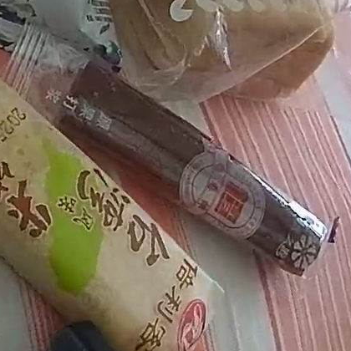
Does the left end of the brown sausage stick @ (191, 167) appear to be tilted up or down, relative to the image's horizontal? Up
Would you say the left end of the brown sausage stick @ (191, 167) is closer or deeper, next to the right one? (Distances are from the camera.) Closer
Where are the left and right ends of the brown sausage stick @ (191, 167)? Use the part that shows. (55, 76) and (314, 269)
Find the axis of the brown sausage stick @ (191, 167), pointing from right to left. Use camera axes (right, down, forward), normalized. x=-0.80, y=-0.53, z=-0.28
